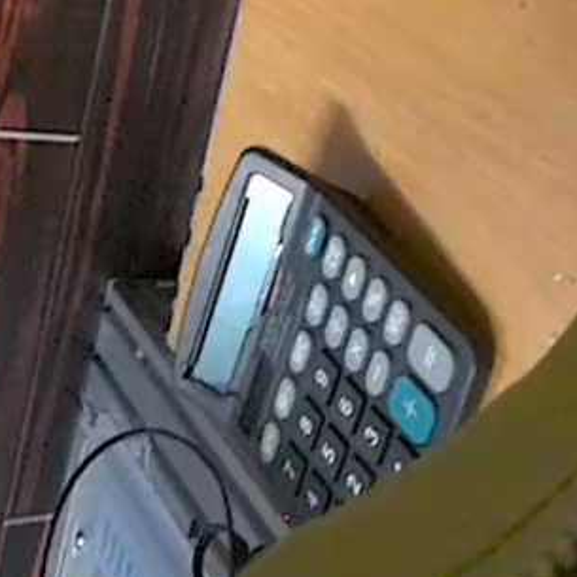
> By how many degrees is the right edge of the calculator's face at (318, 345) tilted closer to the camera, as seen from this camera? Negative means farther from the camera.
51
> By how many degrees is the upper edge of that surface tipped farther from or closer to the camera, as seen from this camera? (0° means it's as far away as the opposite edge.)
Closer to the camera by 6 degrees.
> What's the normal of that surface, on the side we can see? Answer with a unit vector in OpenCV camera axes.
(-0.78, 0.04, -0.62)
